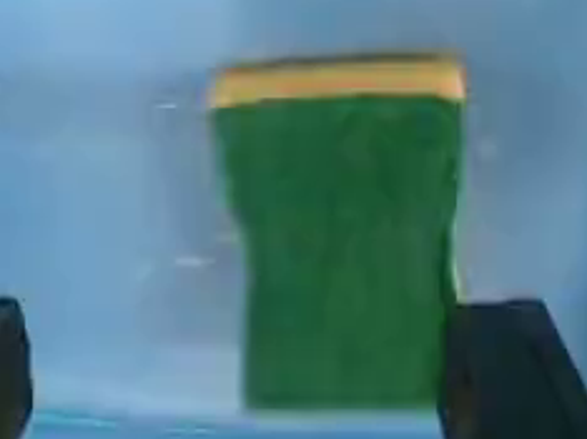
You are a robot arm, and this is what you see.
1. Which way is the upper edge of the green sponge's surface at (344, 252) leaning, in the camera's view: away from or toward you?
toward
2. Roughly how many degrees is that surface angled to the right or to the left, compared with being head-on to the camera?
left by 1 deg
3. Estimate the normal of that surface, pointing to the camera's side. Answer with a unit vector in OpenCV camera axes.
[-0.07, 0.51, -0.86]
